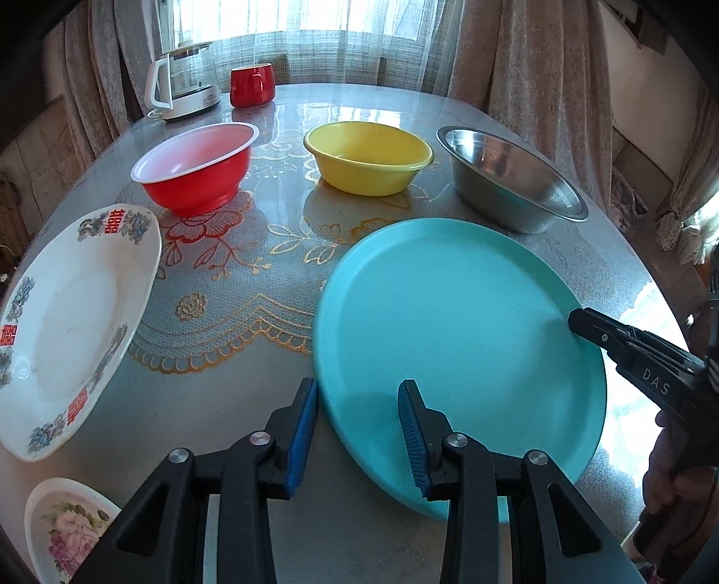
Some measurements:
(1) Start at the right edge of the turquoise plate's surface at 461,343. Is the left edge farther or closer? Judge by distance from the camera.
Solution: closer
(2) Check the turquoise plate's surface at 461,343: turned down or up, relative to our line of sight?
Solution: up
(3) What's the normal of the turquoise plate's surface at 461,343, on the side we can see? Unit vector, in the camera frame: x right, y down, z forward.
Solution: (0.12, -0.59, -0.79)
